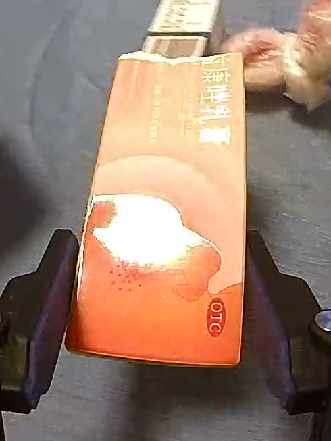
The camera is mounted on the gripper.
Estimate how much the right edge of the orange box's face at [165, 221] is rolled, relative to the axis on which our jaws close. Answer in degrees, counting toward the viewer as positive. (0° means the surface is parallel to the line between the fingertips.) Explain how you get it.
Normal (right, down, forward): x=-0.14, y=-0.31, z=-0.94
Line between the fingertips: x=1.00, y=0.00, z=0.03
Result: 10
